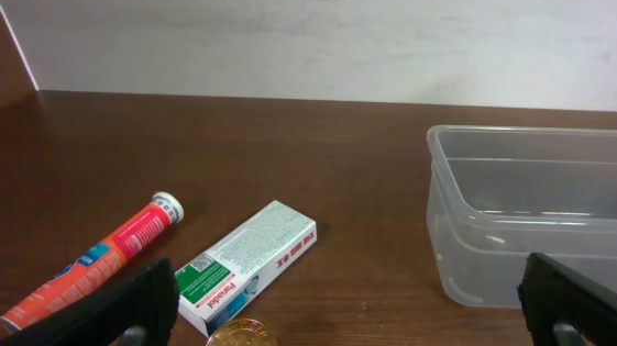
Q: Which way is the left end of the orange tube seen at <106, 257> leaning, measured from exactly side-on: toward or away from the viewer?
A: toward
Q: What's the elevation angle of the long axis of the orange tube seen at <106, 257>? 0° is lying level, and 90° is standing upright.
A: 0°
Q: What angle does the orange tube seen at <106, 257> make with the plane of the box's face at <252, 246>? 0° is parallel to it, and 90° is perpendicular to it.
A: 1°
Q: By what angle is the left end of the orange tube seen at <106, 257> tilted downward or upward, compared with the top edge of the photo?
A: 38° down
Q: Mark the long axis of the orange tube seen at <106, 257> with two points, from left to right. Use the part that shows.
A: <9, 331> and <177, 201>
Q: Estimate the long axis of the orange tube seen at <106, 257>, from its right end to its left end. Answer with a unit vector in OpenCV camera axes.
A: [-0.45, 0.52, -0.72]
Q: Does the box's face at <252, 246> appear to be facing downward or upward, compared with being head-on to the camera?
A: up
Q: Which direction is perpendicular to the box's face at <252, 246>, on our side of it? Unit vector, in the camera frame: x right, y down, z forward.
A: [-0.02, -0.82, -0.57]
